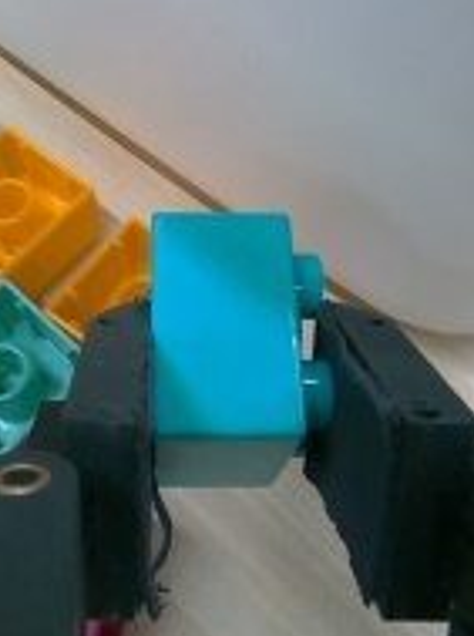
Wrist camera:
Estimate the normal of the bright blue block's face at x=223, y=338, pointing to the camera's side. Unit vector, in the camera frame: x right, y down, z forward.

[0.10, -0.38, -0.92]

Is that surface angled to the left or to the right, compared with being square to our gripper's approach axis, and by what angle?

1° right

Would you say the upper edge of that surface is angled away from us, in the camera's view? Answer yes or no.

Yes

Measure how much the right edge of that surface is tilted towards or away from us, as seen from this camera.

5° away

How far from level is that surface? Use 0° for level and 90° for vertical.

6°

